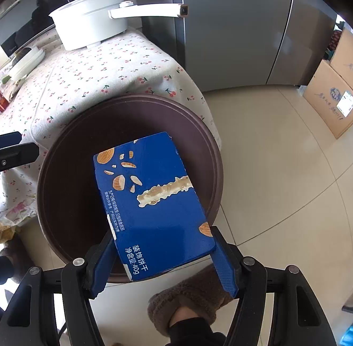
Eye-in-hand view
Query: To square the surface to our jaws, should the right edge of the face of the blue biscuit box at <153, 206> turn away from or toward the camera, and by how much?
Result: turn it 4 deg toward the camera
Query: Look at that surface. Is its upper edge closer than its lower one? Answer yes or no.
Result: no
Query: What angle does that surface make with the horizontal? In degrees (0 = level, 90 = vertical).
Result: 10 deg
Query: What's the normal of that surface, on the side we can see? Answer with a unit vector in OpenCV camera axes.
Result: x=0.14, y=-0.43, z=-0.89
